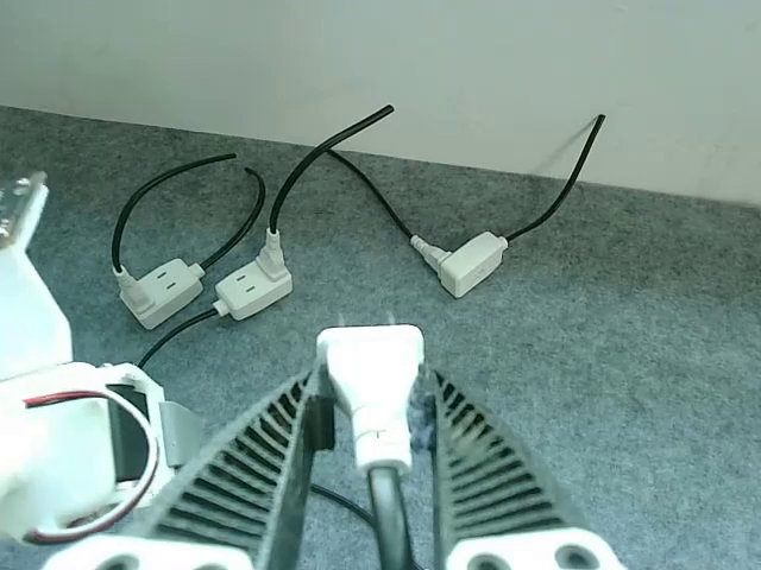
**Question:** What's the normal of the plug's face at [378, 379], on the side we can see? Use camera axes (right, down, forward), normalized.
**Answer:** x=-0.04, y=-0.74, z=-0.67

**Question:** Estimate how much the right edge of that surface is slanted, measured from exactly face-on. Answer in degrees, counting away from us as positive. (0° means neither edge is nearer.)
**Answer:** -3

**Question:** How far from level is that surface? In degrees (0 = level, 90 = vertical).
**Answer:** 19 deg.

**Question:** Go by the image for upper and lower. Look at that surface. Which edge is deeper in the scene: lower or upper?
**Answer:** The upper edge.

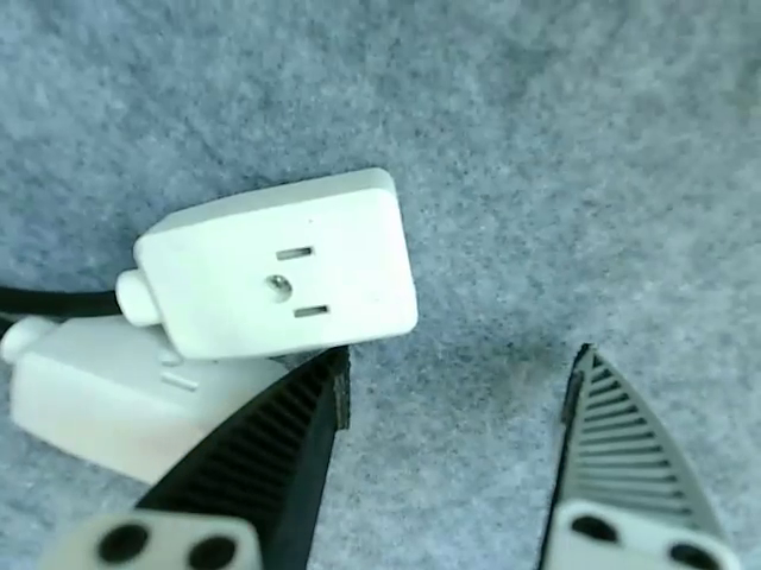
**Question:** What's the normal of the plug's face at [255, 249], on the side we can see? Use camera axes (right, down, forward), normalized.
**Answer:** x=-0.02, y=0.41, z=-0.91

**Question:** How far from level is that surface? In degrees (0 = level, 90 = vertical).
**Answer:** 2 deg.

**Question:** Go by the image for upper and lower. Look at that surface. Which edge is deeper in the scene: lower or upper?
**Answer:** The lower edge.

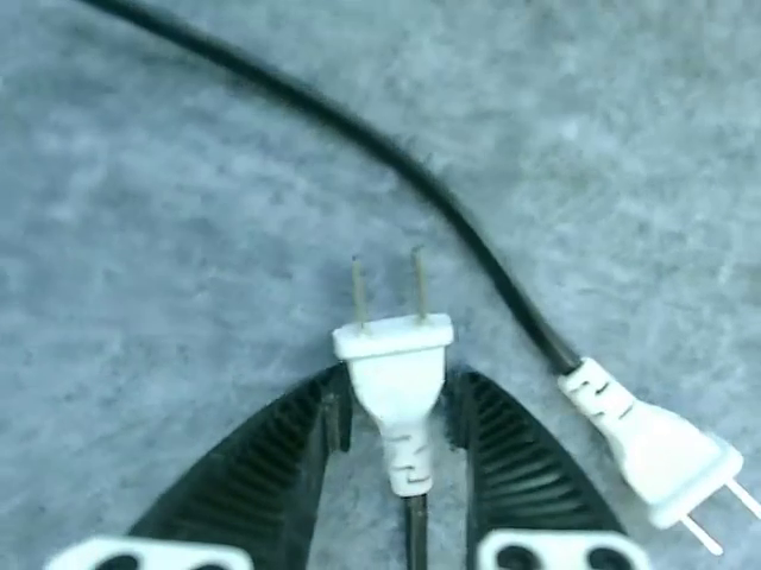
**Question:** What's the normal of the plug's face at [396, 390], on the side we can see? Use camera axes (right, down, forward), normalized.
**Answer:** x=0.03, y=0.21, z=-0.98

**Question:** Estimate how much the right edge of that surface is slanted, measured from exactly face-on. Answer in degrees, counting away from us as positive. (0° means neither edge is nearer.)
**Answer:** 3

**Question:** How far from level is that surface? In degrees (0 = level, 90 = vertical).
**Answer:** 2 deg.

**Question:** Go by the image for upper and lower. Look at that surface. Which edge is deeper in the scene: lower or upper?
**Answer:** The lower edge.

